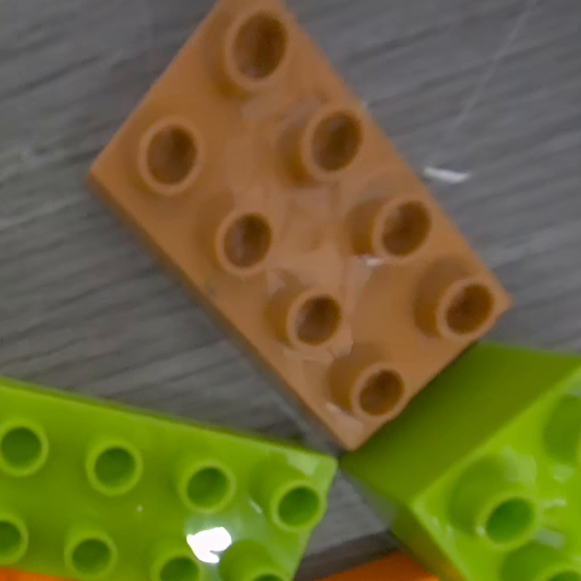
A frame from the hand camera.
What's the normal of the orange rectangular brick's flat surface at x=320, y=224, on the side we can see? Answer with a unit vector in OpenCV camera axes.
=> x=0.43, y=0.05, z=-0.90
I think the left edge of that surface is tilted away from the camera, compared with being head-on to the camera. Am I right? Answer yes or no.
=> No.
